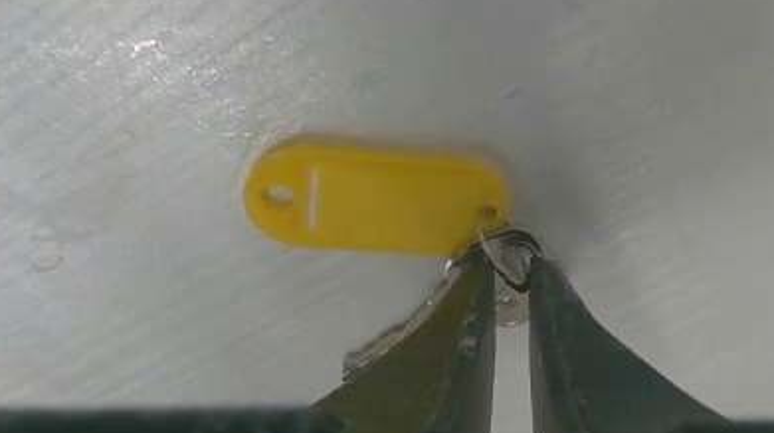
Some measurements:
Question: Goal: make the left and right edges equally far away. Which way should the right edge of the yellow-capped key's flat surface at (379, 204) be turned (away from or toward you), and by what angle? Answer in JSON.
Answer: {"turn": "none", "degrees": 0}

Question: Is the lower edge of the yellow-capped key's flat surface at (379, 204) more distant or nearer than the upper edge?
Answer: More distant

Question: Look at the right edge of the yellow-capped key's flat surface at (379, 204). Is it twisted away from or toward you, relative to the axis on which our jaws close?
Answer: Away

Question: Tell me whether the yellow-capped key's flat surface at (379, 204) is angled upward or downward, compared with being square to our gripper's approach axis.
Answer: Up

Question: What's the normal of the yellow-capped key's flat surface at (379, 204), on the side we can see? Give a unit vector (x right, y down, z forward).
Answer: x=0.02, y=0.48, z=-0.88

